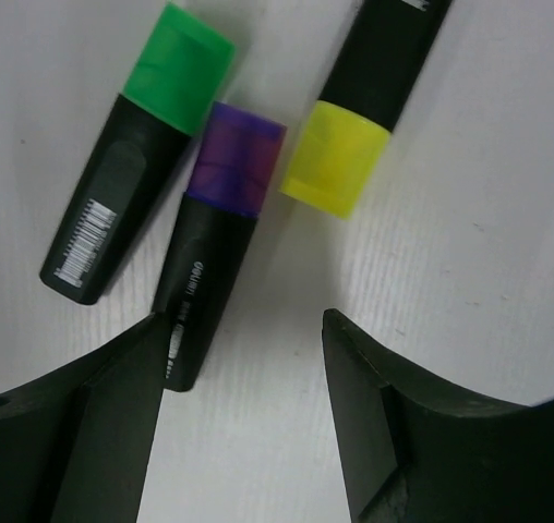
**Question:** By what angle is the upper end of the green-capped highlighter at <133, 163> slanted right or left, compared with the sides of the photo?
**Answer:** 27° right

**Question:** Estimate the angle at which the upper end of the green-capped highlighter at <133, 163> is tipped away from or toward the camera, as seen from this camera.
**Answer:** 12° toward the camera

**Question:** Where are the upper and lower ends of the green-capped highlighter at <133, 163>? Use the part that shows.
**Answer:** <204, 24> and <65, 297>

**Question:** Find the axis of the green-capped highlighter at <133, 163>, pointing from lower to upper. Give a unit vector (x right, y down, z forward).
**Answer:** (0.52, -0.82, -0.21)

